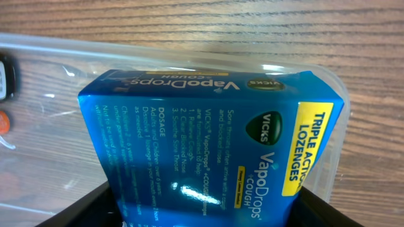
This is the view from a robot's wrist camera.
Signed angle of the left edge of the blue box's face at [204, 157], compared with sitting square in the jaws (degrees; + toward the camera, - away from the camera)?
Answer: -4
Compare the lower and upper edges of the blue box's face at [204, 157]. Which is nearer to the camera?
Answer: upper
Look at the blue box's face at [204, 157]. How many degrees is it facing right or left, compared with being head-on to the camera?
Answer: 5 deg left
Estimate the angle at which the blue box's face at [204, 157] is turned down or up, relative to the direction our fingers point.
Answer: 0 deg
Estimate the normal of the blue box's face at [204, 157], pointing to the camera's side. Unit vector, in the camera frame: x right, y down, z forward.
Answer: (-0.07, 0.42, -0.90)
